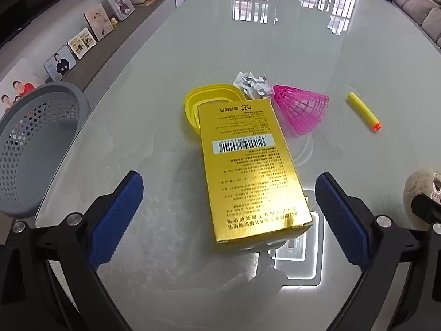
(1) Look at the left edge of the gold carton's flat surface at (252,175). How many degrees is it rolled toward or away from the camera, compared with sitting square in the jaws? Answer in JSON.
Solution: {"direction": "toward", "degrees": 1}
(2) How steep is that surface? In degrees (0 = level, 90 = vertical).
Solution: 0°.
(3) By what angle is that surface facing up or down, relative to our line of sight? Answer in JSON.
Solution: {"direction": "up", "degrees": 26}
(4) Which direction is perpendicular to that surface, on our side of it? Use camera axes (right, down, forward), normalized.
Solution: x=0.00, y=-0.48, z=-0.88
